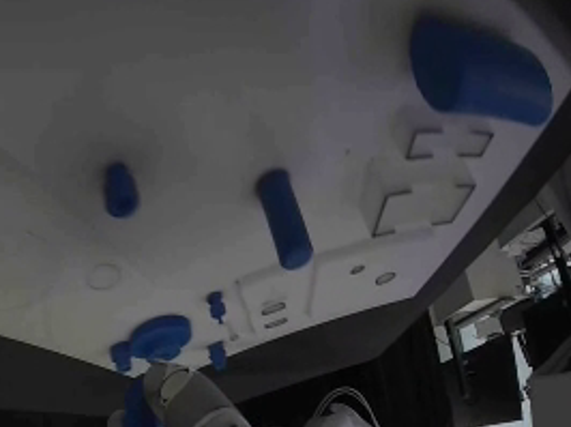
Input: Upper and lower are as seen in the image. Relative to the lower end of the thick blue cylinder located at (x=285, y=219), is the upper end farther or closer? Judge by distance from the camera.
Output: Farther
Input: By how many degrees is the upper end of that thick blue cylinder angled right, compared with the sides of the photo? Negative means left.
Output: -18
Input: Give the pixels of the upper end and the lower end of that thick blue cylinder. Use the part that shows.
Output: (x=268, y=172) and (x=299, y=267)
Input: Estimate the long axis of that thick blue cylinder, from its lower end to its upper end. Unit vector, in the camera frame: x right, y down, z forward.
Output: x=-0.31, y=-0.80, z=0.52
